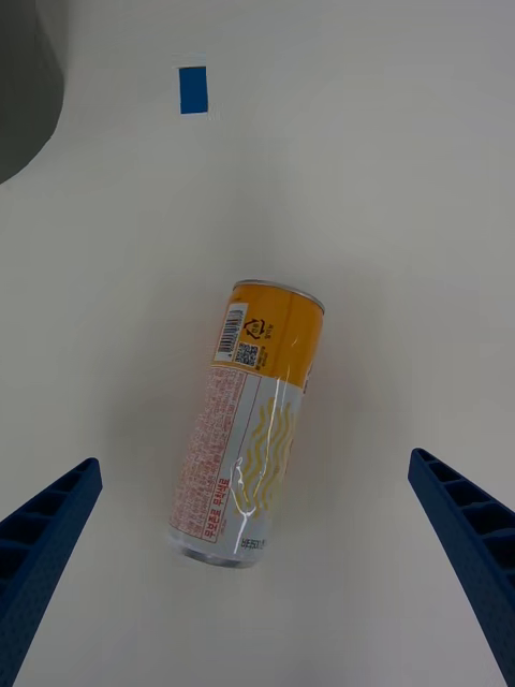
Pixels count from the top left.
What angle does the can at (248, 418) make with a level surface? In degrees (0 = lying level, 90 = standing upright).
0 deg
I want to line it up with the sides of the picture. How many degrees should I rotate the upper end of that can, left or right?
Turn it 16 deg left
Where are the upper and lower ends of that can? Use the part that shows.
(285, 286) and (208, 563)
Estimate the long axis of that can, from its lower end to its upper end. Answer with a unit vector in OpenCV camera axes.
[0.27, -0.94, 0.20]
